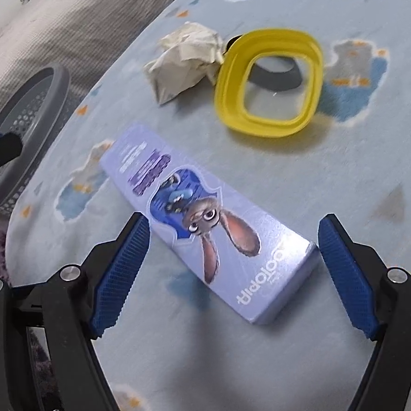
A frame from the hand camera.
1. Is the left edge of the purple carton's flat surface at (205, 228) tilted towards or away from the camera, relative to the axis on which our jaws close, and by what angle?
Away from the camera by 22 deg.
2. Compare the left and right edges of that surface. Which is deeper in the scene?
The left edge.
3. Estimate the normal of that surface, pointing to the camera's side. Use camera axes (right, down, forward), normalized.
[-0.45, -0.34, -0.83]
